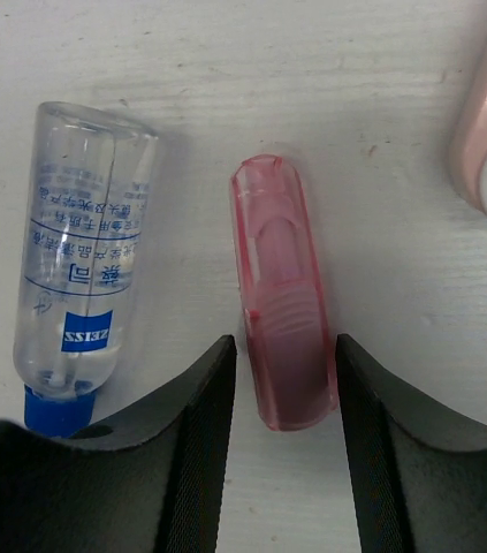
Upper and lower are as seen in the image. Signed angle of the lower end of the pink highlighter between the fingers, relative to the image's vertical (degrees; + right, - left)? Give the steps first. Ends: lower (x=303, y=428); upper (x=262, y=155)
Result: 9
